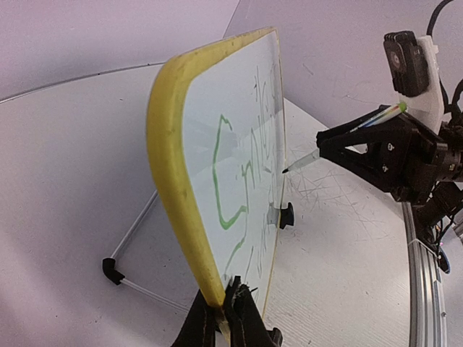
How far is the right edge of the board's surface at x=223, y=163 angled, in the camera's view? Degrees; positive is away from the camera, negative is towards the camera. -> 72
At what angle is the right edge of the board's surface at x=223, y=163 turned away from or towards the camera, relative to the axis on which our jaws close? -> Away from the camera by 73 degrees.
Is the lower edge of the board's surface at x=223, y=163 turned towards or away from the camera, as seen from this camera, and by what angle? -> Away from the camera by 2 degrees.
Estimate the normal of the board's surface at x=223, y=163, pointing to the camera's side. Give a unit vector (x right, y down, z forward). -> (0.96, 0.02, -0.28)
